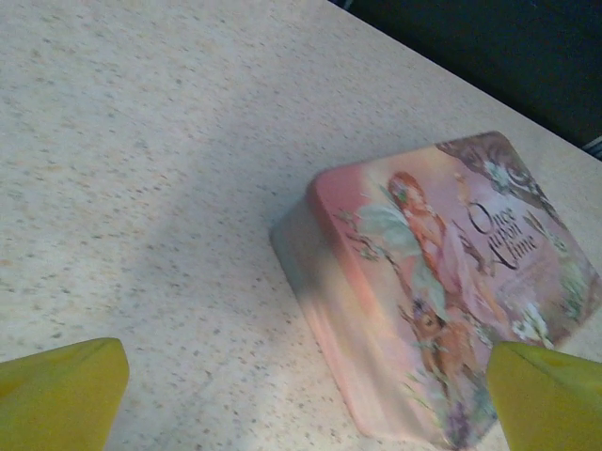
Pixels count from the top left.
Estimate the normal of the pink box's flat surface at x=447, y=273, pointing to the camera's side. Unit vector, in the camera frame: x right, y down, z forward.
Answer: x=0.43, y=-0.40, z=-0.81
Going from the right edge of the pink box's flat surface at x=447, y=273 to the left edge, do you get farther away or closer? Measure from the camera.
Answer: closer
